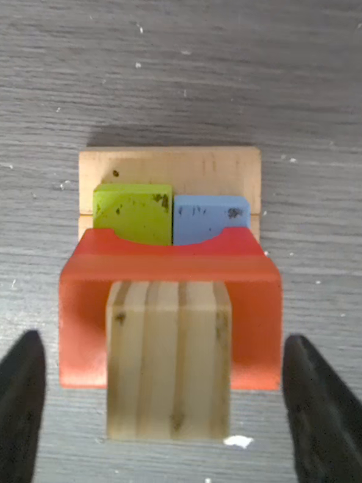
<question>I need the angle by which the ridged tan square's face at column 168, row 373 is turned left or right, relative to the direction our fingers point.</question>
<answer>2 degrees left</answer>
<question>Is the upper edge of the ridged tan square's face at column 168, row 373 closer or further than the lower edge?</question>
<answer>Closer</answer>
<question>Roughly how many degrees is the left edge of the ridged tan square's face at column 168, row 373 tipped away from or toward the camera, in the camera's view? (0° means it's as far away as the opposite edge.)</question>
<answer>2 degrees away</answer>
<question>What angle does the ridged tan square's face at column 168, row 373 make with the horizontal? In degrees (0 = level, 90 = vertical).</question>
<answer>6 degrees</answer>
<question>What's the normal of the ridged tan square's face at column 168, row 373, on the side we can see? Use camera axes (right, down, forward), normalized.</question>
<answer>(0.01, 0.22, -0.98)</answer>
